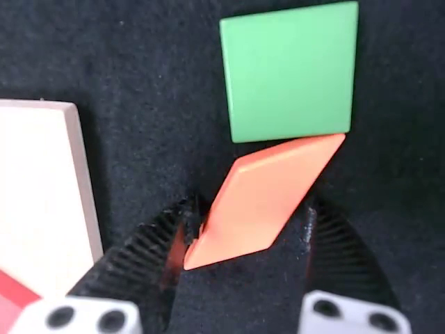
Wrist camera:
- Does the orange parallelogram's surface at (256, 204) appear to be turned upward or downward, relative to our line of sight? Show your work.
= Normal (right, down, forward): (0.02, 0.54, -0.84)
Result: down
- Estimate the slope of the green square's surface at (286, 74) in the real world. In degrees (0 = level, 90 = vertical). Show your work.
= Normal (right, down, forward): (-0.04, 0.45, -0.89)
Up: (-0.03, 0.46, -0.89)
Result: 1°
